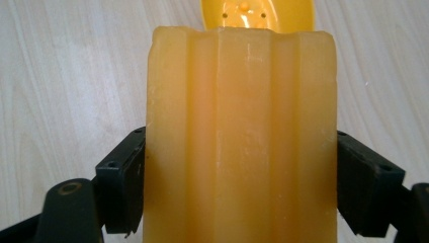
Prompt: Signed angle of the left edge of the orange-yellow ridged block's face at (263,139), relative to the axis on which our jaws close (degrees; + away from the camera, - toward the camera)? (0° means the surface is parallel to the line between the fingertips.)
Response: -5

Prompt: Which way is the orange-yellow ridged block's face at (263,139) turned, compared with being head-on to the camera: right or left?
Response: right

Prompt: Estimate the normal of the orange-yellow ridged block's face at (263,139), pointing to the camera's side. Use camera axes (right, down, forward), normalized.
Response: (0.09, -0.03, -1.00)

